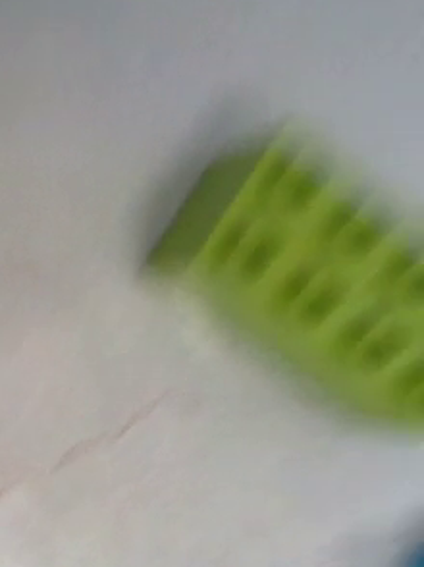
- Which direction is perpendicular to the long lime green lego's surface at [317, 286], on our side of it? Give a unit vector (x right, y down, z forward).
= x=0.51, y=0.00, z=-0.86
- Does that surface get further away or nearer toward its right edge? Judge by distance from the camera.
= Further away
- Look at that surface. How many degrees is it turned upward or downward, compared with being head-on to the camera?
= 1 degree downward
